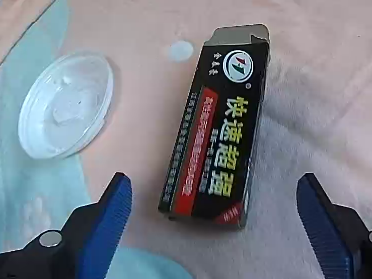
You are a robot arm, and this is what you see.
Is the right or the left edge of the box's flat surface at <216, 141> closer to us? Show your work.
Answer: Normal (right, down, forward): x=-0.36, y=-0.38, z=-0.85
Result: Right
